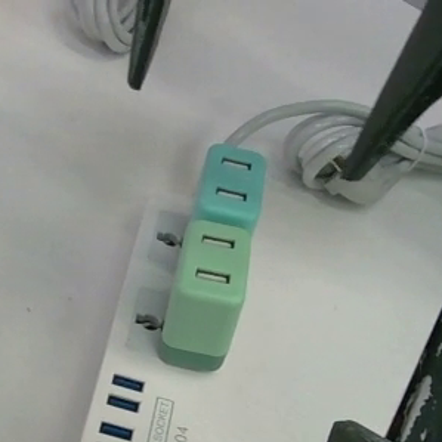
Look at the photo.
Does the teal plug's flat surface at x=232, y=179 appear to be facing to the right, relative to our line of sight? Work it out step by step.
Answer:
Normal (right, down, forward): [0.26, -0.66, -0.70]
Result: yep
